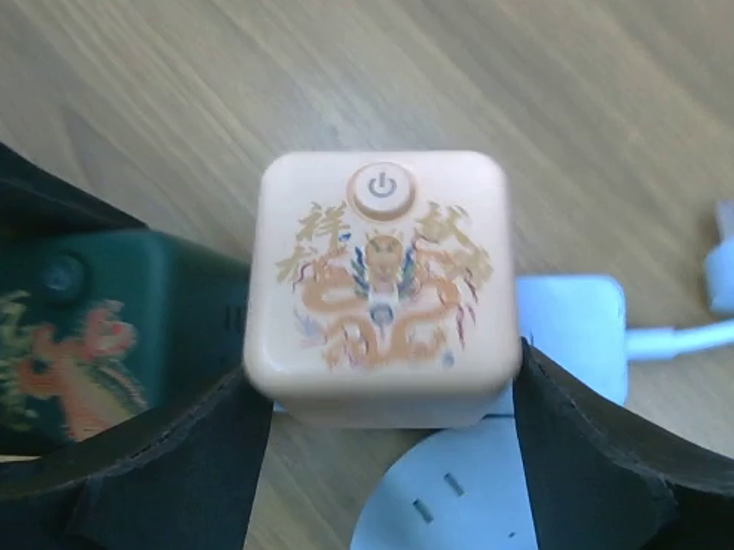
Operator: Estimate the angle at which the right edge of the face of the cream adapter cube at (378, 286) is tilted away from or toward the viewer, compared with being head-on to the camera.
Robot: Toward the viewer by 5°.
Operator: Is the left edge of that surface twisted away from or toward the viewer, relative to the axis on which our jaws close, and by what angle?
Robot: Away from the viewer by 1°.
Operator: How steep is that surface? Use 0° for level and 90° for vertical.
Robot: 13°.
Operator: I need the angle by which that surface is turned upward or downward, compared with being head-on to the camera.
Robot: Upward by 18°.
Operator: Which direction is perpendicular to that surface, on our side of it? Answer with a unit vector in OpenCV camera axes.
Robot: (-0.10, -0.33, -0.94)
